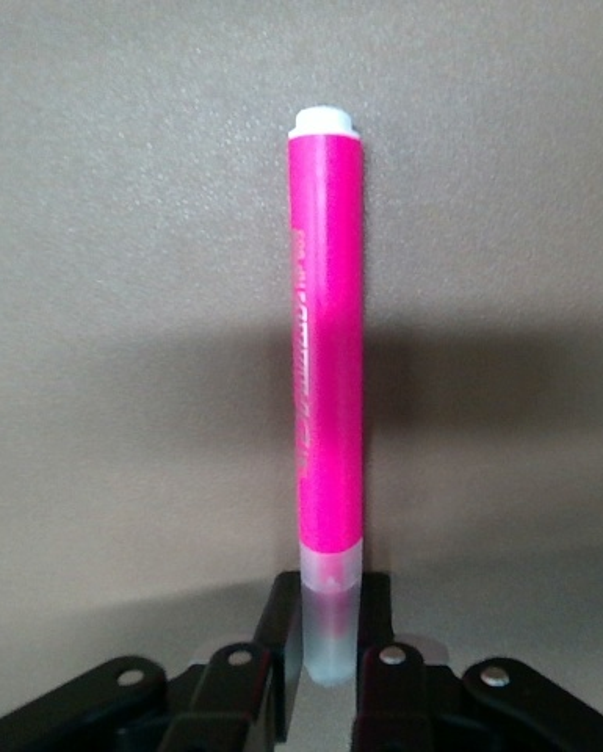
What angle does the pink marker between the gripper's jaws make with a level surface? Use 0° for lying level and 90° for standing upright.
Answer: 3°
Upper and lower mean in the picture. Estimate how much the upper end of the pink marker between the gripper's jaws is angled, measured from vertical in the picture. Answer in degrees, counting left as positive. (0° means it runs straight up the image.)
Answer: 1
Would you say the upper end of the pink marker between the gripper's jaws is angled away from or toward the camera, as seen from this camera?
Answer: toward the camera
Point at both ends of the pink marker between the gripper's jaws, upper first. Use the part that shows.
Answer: <324, 107> and <333, 683>
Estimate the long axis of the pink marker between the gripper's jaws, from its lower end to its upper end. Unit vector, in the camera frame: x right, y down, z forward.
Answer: x=-0.02, y=-0.97, z=-0.25
